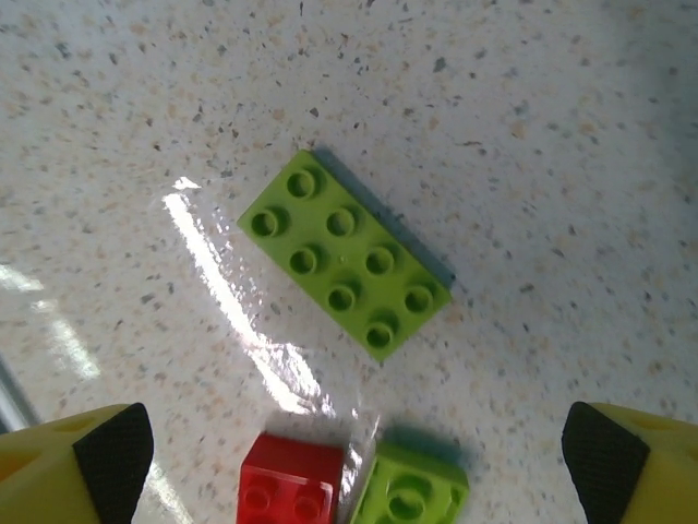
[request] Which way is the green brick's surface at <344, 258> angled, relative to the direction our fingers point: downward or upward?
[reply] Up
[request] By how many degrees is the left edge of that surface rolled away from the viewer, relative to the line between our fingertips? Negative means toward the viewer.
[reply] 4
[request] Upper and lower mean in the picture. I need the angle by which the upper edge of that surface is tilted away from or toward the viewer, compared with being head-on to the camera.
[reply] Toward by 6°
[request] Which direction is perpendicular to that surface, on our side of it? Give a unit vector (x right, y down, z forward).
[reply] x=-0.08, y=0.12, z=-0.99
